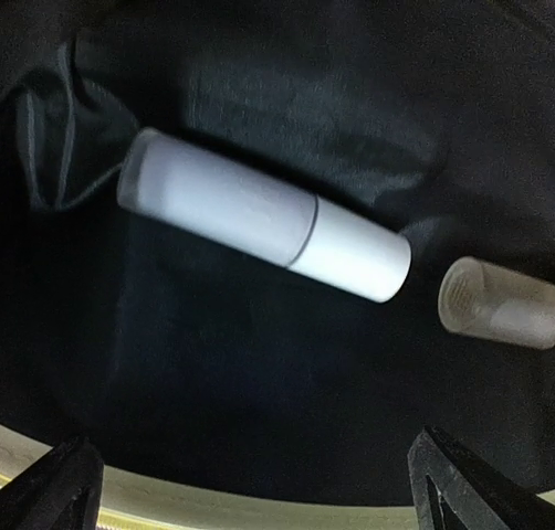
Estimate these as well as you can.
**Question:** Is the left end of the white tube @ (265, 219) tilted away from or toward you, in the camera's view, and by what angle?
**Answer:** Toward by 12°.

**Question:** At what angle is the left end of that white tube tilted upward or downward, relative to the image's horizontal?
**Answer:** Up by 24°.

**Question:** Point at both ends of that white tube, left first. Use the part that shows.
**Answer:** (125, 160) and (403, 282)

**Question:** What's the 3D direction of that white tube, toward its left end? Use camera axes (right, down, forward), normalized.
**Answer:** (-0.89, -0.37, -0.25)

